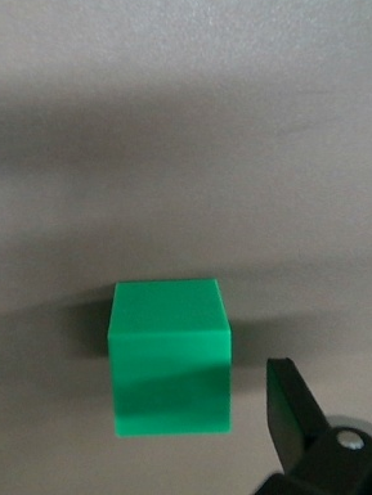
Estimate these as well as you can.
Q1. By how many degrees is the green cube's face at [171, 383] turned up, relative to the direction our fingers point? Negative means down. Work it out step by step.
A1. Normal (right, down, forward): x=0.04, y=0.33, z=-0.94
Fingers: x=-0.07, y=-0.23, z=0.97
Result: -6

